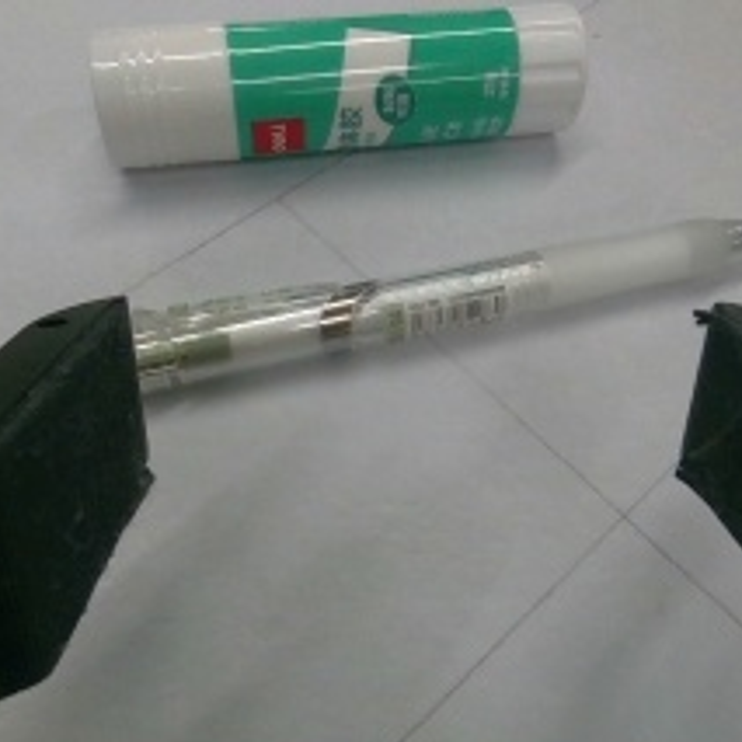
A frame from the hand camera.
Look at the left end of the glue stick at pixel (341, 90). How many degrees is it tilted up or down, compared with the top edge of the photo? 3° down
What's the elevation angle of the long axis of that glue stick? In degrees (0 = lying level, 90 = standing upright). 1°
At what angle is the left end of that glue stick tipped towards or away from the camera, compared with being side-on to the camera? 6° towards
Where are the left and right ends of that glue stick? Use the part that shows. (97, 105) and (584, 76)
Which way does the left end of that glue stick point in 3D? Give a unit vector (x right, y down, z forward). x=-0.99, y=0.09, z=-0.10
